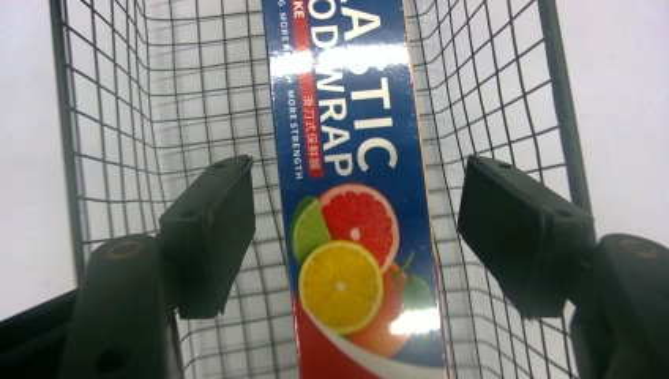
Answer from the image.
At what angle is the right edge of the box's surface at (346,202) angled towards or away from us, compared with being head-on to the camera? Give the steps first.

Normal (right, down, forward): [0.03, -0.04, -1.00]
Result: away by 4 deg

